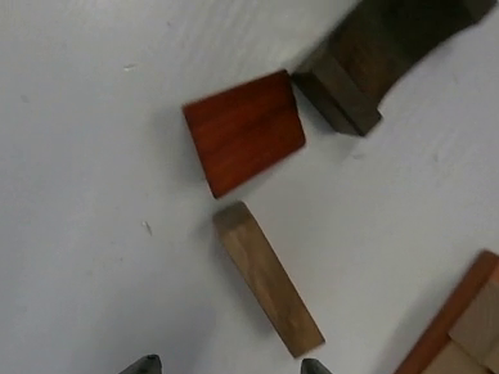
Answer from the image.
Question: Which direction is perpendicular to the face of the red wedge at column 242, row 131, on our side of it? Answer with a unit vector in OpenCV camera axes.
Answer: (0.76, -0.11, -0.64)

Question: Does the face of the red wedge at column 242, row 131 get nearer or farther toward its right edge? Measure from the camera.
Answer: Farther

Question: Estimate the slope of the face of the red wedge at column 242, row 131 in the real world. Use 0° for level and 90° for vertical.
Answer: 44 deg

